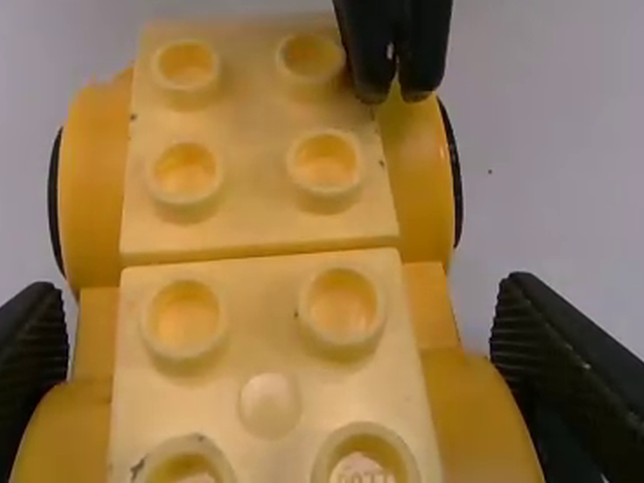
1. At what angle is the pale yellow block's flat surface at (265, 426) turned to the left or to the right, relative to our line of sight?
0 degrees
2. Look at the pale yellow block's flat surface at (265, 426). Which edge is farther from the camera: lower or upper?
upper
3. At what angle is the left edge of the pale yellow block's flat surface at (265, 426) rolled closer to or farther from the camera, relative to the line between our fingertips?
closer by 2 degrees
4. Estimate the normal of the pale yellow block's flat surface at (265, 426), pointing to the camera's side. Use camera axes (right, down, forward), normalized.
(0.07, -0.44, -0.89)
